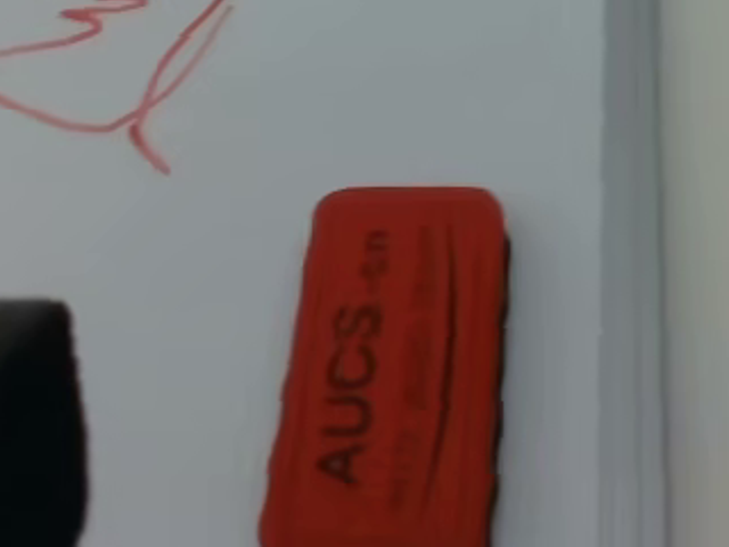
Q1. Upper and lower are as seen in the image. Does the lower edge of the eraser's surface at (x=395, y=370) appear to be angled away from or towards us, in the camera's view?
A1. Towards us.

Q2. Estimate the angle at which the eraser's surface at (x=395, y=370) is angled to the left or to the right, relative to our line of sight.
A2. 11 deg to the left.

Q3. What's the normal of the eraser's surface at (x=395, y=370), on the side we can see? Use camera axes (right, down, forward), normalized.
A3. [-0.18, -0.51, -0.84]

